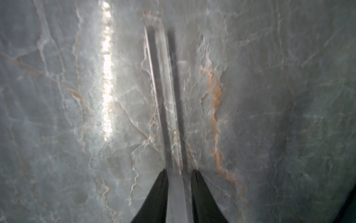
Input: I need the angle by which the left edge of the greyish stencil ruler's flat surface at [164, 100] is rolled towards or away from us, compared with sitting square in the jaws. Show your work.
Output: Normal (right, down, forward): x=0.02, y=0.29, z=-0.96
Line between the fingertips: x=1.00, y=0.01, z=-0.01
Result: 2 degrees towards.
